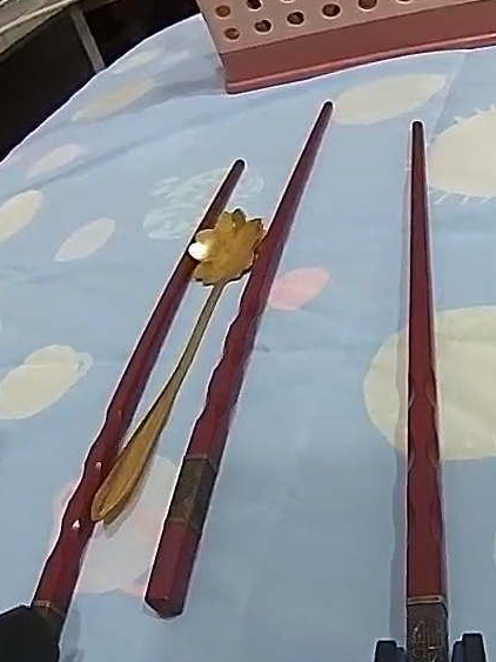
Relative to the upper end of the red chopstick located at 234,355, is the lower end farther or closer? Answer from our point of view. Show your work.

Ends: lower 160,615; upper 330,103
Axis, upper to lower (right, down, forward): (-0.22, 0.66, -0.72)
Result: Closer

